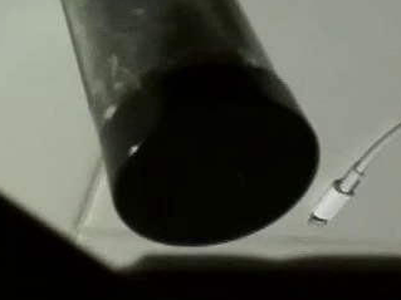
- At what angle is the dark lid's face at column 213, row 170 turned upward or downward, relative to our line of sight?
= 44 degrees down.
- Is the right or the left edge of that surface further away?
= Right.
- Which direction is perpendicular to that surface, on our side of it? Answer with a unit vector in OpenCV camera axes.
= (0.27, 0.66, -0.71)
